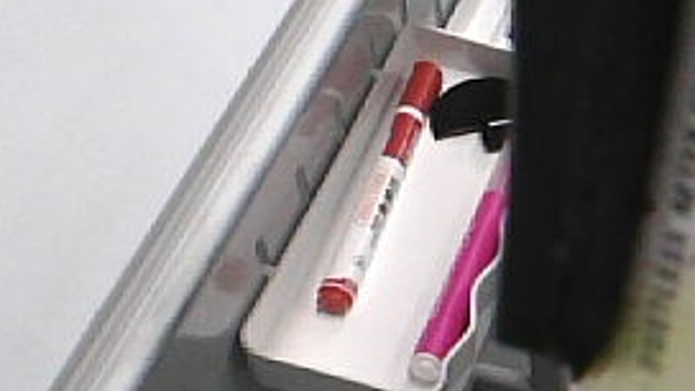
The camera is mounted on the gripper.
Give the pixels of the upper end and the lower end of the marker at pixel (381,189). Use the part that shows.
(432,63) and (329,315)
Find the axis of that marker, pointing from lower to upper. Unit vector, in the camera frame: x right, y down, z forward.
(0.31, -0.74, 0.59)
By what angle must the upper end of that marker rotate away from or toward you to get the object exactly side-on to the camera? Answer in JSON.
{"turn": "toward", "degrees": 38}
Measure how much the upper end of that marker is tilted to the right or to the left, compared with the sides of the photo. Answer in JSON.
{"direction": "right", "degrees": 22}
